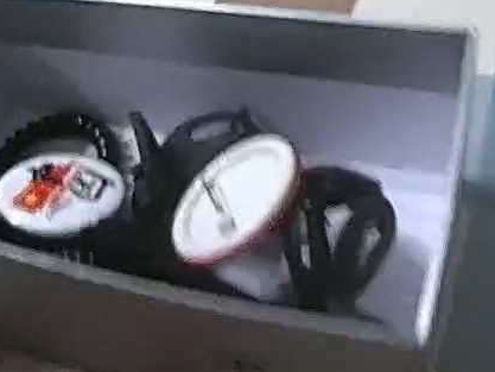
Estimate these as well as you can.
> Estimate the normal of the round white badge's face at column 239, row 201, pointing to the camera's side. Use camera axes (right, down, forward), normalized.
x=-0.61, y=-0.62, z=-0.50
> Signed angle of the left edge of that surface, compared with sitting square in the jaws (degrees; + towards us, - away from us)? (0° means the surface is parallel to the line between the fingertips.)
-37
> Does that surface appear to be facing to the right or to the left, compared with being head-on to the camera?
left
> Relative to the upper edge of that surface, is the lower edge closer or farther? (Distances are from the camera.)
closer
